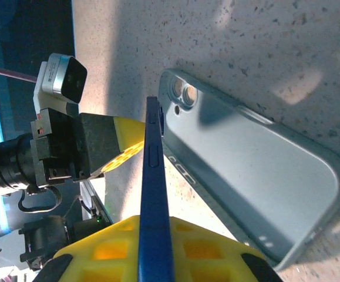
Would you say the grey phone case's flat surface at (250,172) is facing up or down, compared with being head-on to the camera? down
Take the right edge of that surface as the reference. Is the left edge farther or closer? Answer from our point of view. farther
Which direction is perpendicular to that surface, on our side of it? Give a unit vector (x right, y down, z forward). (-0.85, 0.11, -0.52)
